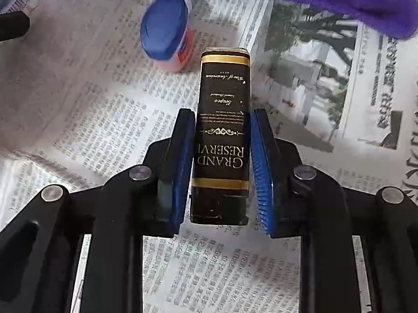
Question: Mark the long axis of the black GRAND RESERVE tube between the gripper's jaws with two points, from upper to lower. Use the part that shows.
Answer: 225,48 and 219,224

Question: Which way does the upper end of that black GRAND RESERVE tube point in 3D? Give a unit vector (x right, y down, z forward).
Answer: (0.06, -0.96, 0.26)

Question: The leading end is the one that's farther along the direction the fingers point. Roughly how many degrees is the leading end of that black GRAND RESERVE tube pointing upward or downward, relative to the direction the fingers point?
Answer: Up by 38 degrees

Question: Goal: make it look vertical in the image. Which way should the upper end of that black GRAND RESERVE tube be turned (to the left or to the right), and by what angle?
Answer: Turn it left by 2 degrees

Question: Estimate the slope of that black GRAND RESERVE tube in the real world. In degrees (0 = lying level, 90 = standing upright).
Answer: 7 degrees

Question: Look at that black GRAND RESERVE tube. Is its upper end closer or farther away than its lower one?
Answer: Farther away

